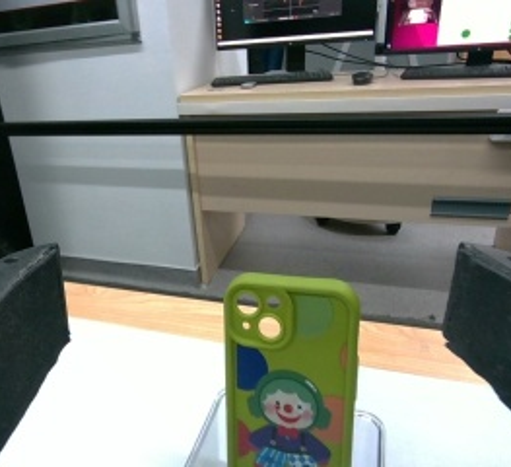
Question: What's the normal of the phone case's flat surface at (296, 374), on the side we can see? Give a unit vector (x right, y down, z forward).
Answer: (-0.25, 0.23, -0.94)

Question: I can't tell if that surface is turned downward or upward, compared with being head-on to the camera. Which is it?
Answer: Down

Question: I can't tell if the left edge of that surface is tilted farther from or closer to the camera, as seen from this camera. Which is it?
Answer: Farther

